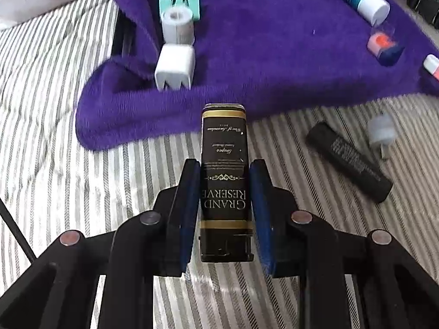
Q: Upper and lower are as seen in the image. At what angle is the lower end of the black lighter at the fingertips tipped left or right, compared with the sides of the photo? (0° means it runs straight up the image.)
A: 3 degrees right.
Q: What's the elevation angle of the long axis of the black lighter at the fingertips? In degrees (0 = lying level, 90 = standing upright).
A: 5 degrees.
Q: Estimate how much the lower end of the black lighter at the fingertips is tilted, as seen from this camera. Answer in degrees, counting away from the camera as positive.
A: -14
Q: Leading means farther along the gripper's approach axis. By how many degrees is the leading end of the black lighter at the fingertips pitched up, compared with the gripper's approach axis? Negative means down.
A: 43
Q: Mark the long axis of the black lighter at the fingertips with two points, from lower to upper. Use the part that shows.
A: (x=229, y=262) and (x=222, y=104)
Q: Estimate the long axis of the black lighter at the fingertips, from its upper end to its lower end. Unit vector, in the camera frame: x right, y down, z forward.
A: (0.04, 0.95, -0.30)
